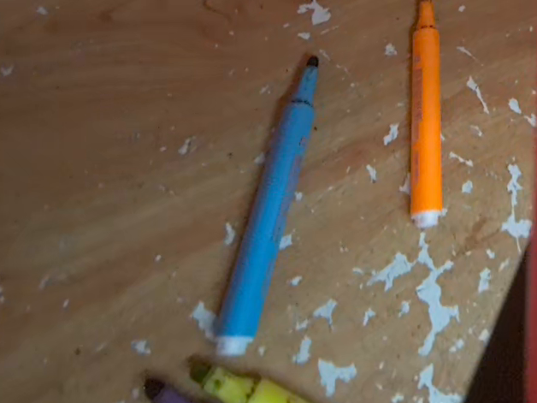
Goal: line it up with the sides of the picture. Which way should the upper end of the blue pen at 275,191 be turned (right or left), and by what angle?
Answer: Turn it left by 16°
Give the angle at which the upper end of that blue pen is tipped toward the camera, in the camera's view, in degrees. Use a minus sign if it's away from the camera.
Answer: -10
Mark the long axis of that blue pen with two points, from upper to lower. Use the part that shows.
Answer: 314,56 and 228,355
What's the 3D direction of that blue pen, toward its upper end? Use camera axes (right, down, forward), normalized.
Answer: [0.20, -0.97, 0.15]
